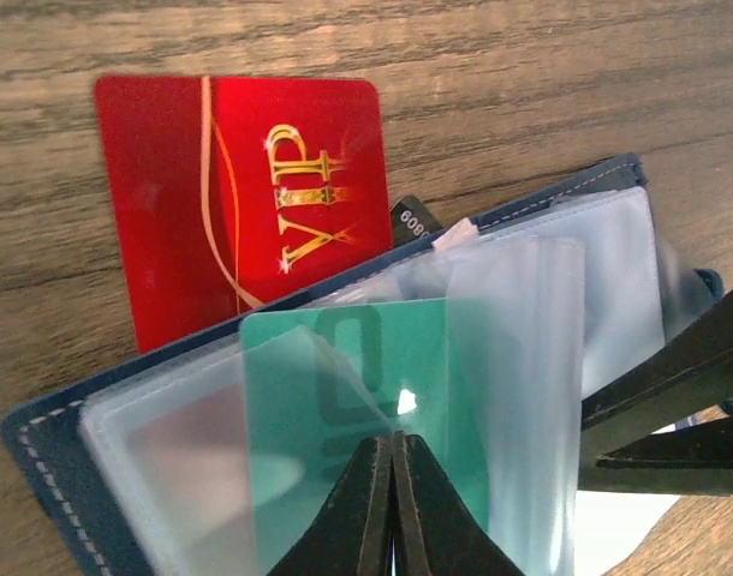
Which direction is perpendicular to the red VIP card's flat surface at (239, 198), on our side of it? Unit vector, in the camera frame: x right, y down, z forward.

[0.36, 0.09, -0.93]

